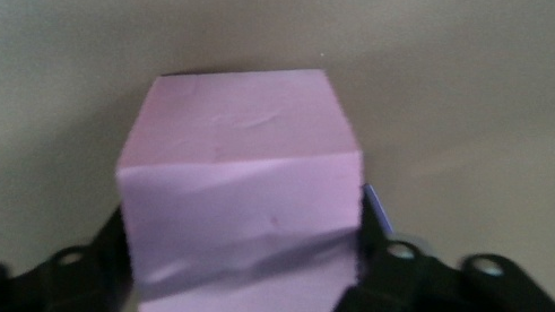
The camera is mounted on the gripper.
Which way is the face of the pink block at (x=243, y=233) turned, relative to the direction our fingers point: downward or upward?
Downward
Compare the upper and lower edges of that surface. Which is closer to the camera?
The upper edge
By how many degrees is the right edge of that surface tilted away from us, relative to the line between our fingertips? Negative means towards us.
7
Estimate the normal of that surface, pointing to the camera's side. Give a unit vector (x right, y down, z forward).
(0.13, 0.54, -0.83)
